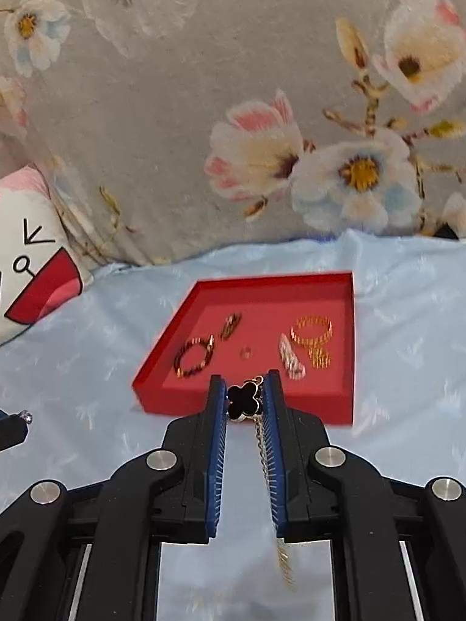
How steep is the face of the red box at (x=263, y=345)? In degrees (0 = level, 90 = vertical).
2 deg
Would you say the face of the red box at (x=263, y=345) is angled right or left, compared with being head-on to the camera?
left
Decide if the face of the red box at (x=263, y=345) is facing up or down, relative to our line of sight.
up
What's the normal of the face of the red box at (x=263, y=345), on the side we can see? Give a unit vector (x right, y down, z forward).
x=-0.20, y=-0.82, z=-0.54
